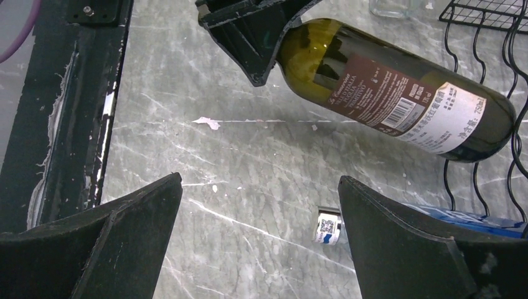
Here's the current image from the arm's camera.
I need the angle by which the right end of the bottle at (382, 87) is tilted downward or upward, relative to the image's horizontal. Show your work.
Ends: right (505, 144); left (282, 41)
Result: down by 25 degrees
